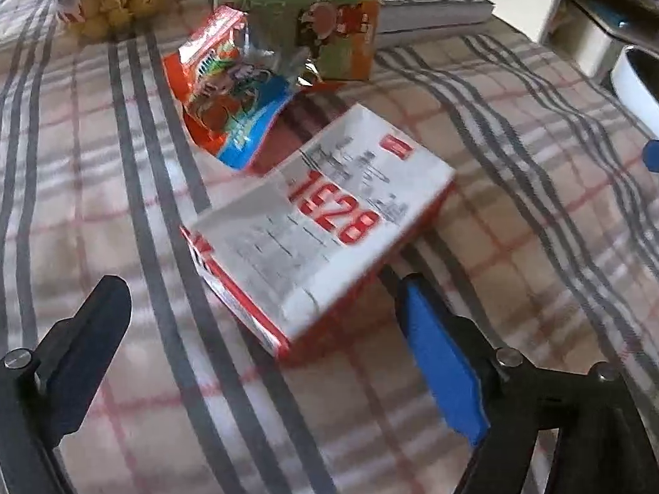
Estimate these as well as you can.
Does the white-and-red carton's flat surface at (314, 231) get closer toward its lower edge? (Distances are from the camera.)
yes

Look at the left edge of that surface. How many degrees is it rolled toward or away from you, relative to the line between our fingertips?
2° away

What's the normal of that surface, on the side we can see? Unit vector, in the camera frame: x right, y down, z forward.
(0.12, -0.48, -0.87)

